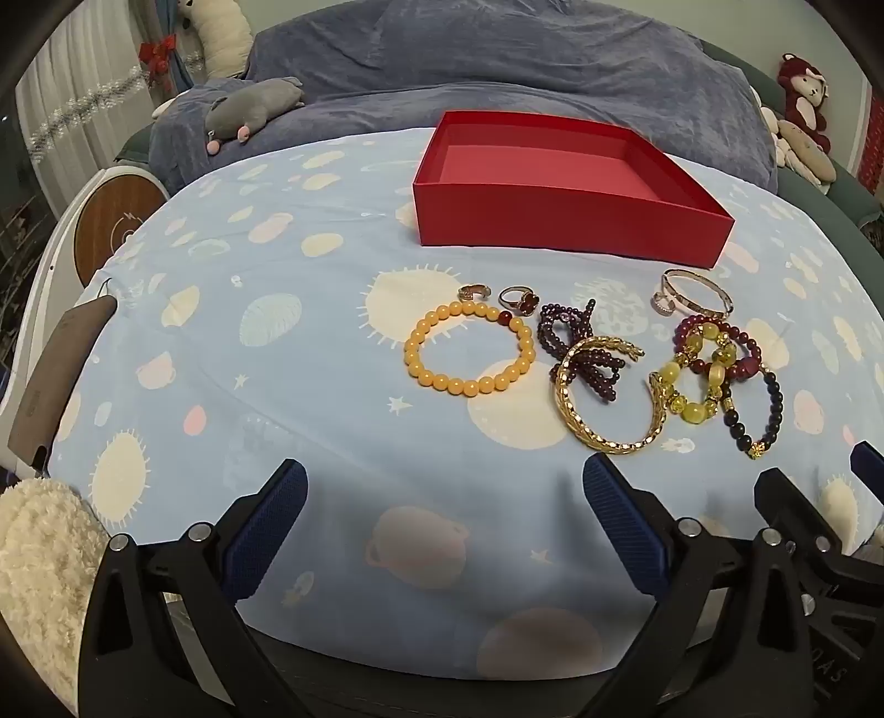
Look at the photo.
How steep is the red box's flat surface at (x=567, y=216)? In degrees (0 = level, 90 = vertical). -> 89°
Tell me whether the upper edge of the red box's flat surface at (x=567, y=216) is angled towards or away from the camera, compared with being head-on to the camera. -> towards
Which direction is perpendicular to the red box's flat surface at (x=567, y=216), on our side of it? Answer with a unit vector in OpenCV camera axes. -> (-0.08, 0.81, -0.58)
